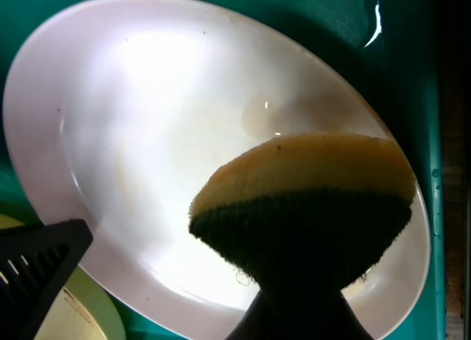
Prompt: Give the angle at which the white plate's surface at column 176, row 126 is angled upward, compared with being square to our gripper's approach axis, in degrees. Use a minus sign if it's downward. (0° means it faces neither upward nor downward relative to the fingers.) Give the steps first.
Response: Normal (right, down, forward): (-0.41, 0.50, -0.76)
Fingers: (0.19, -0.42, 0.89)
Result: -7

